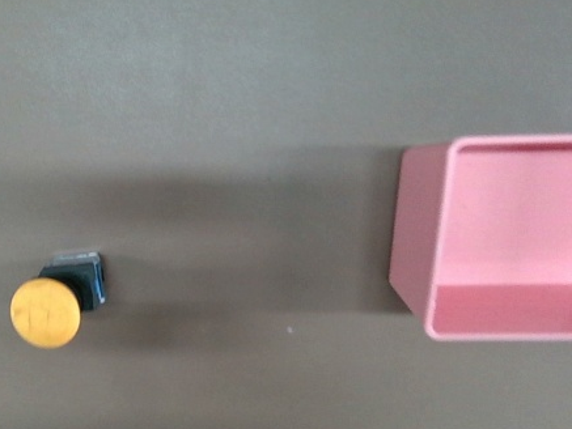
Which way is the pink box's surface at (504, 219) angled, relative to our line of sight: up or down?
Down.

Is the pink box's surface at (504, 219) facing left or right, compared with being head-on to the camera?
Right.

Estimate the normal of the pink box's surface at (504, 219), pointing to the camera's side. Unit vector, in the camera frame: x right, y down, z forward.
[0.22, 0.19, -0.96]

